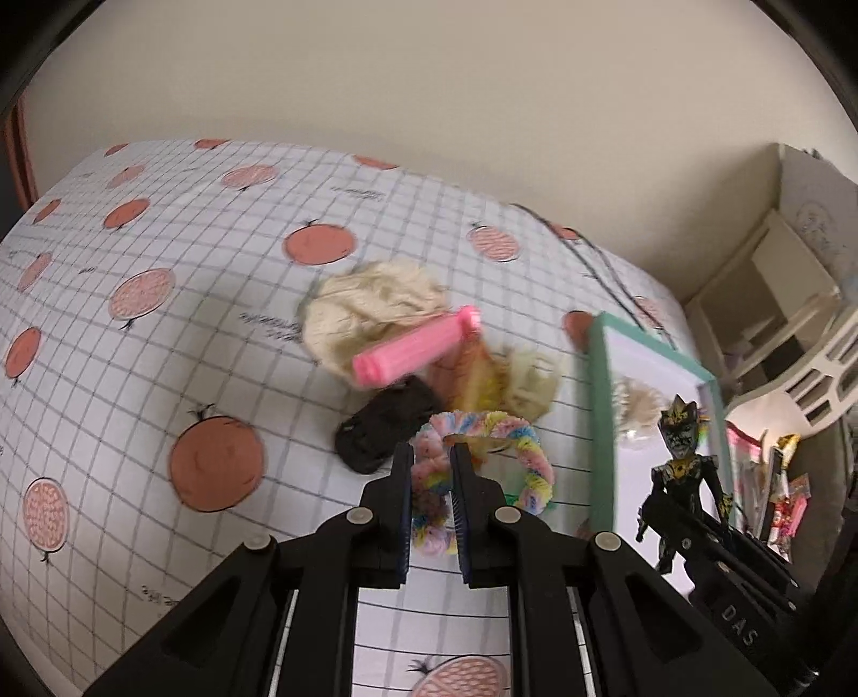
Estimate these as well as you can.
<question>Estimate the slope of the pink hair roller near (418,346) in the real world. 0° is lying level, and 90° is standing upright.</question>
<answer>12°.</answer>
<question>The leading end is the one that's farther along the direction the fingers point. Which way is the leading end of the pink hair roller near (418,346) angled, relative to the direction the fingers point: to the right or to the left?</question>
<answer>Right.</answer>
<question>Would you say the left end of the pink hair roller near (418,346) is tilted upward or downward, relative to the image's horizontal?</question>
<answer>Down.</answer>
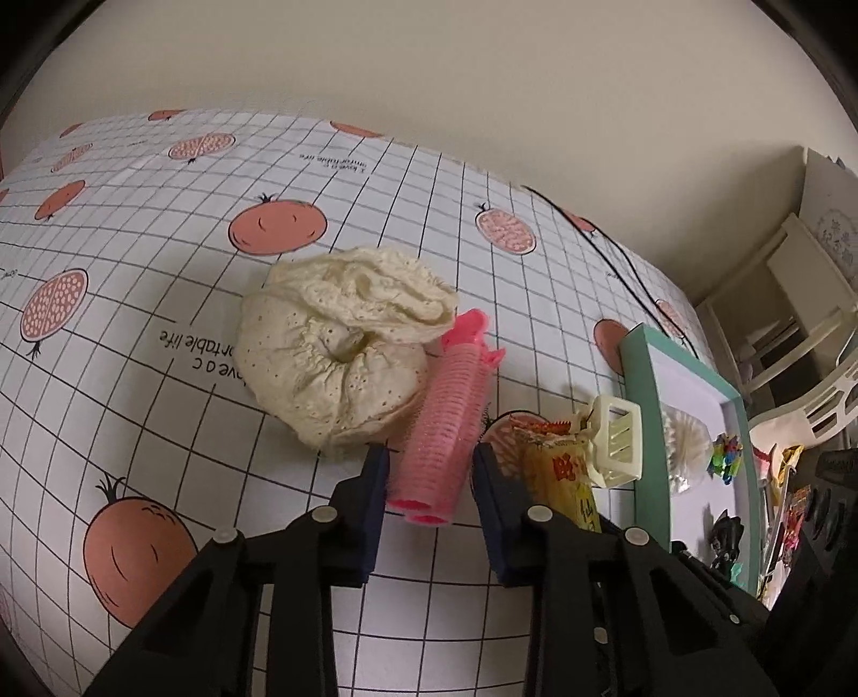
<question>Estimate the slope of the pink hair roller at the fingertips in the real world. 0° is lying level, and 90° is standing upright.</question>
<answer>10°.</answer>
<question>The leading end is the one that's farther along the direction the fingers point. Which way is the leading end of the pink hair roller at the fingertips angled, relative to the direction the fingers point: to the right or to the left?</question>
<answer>Right.</answer>
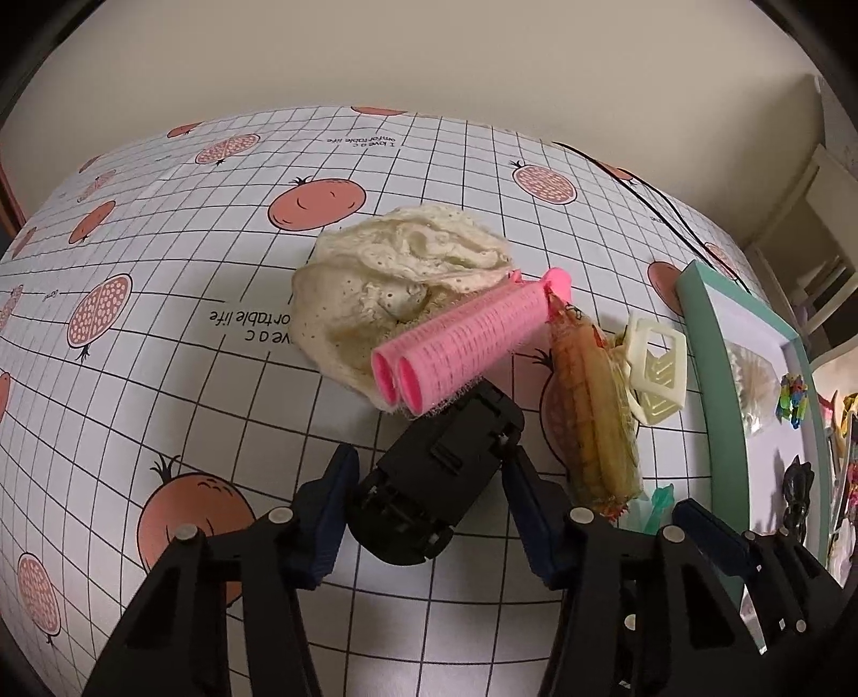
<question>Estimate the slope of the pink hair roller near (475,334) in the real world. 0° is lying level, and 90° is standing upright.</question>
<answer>14°.</answer>
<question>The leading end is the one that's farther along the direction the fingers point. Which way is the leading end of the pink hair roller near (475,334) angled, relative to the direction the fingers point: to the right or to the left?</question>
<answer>Right.</answer>
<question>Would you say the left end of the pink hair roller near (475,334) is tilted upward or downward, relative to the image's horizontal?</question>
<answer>Down.</answer>
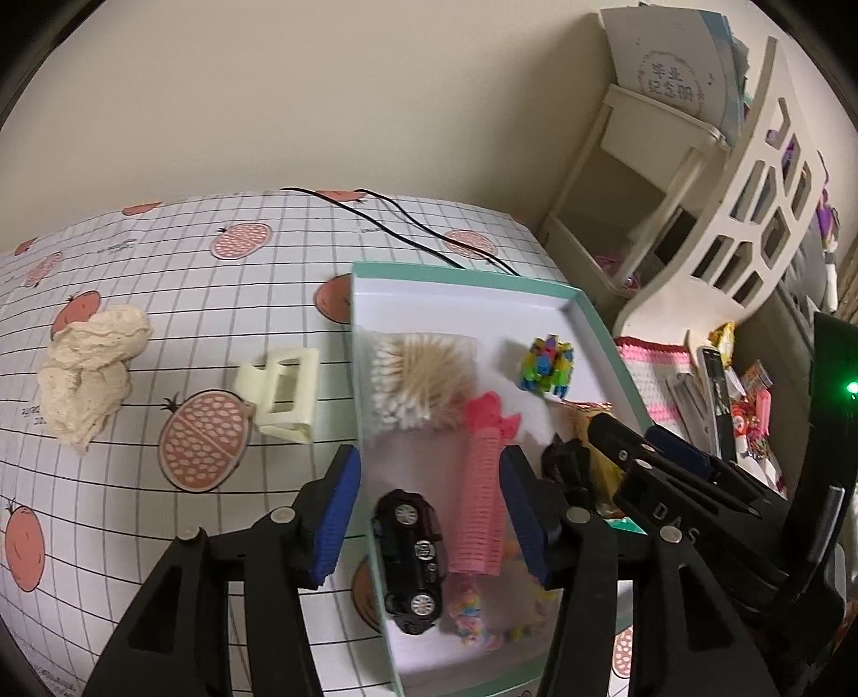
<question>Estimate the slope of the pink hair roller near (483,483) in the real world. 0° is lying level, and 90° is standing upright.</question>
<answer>3°.</answer>
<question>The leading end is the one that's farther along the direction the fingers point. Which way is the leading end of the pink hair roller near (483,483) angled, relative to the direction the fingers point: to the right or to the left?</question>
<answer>Right.</answer>
